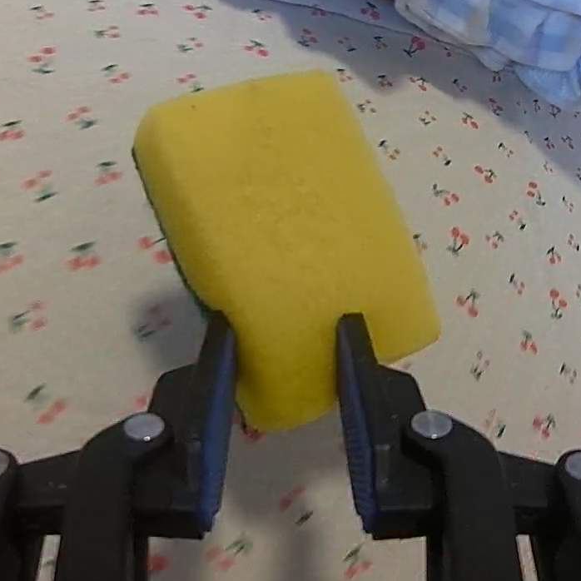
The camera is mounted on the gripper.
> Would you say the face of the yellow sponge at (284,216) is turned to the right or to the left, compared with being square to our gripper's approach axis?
Right
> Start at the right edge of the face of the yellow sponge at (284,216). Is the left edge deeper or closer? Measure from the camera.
Closer
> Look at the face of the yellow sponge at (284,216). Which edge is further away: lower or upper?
Upper
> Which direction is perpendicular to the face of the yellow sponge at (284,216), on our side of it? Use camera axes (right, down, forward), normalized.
x=0.40, y=-0.18, z=-0.90
